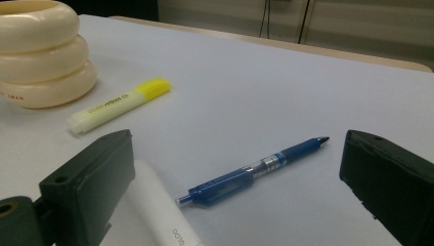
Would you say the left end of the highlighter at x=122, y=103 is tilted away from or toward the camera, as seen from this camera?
toward

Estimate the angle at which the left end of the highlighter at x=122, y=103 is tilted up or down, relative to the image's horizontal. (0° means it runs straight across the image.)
27° down

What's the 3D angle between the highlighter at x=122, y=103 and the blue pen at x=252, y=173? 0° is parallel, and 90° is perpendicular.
24°

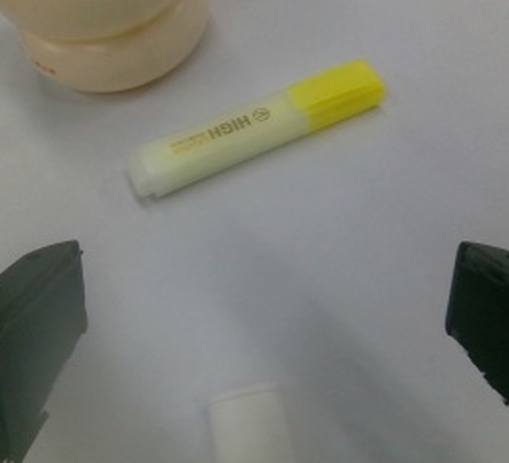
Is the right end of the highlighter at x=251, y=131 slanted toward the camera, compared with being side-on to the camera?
no

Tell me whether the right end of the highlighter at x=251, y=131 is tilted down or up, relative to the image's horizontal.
up

